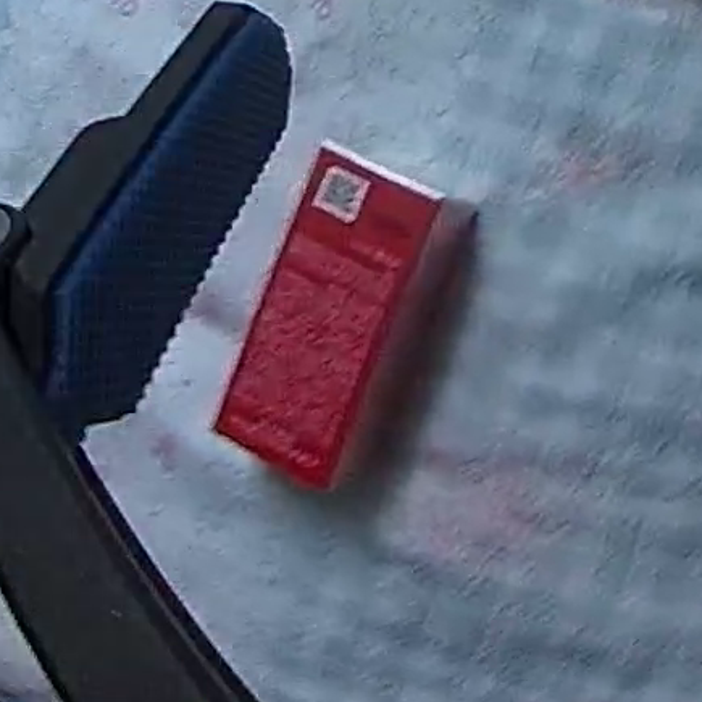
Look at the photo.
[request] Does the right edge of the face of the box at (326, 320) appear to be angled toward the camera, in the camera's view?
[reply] Yep
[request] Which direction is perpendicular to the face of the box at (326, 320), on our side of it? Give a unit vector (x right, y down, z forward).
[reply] [-0.37, 0.12, -0.92]
